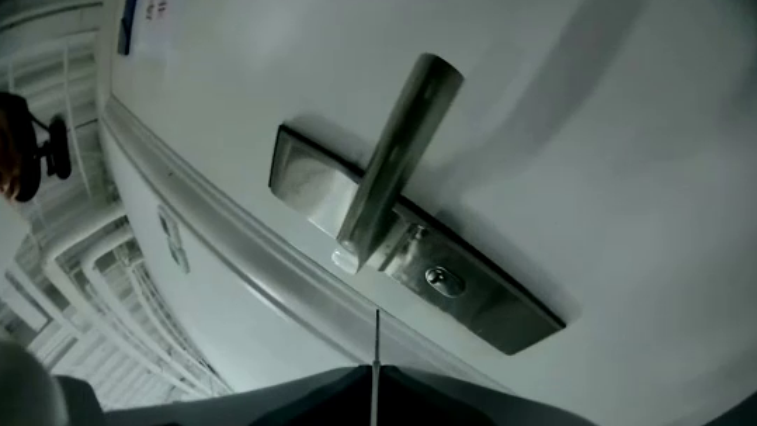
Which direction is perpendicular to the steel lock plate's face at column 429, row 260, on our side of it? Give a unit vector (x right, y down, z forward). [-0.39, 0.31, -0.87]
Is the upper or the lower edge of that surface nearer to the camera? upper
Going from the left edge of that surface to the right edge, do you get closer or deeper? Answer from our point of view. closer
